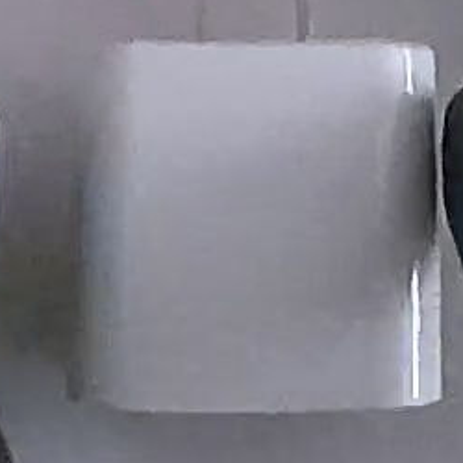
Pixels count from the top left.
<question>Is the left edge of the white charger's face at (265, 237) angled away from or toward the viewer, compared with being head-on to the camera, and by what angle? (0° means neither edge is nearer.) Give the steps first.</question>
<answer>Normal (right, down, forward): [0.01, 0.03, -1.00]
Result: toward by 2°</answer>
